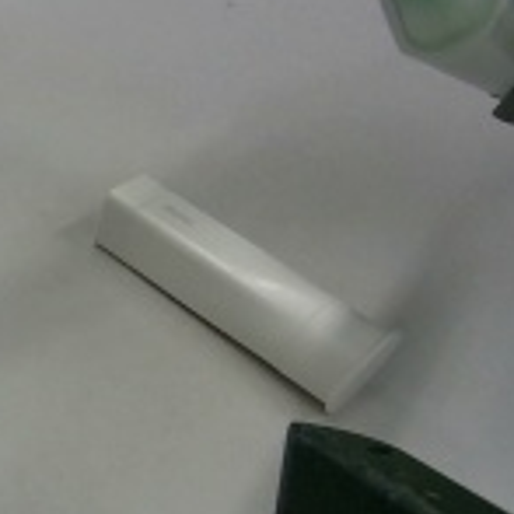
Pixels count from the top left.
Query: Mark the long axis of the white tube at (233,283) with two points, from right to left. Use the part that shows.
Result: (369,374) and (106,198)
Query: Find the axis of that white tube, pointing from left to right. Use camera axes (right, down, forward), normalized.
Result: x=0.79, y=0.55, z=-0.28
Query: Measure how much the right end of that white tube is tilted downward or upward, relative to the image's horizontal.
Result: 34 deg downward
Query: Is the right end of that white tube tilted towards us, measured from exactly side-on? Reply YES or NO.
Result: YES
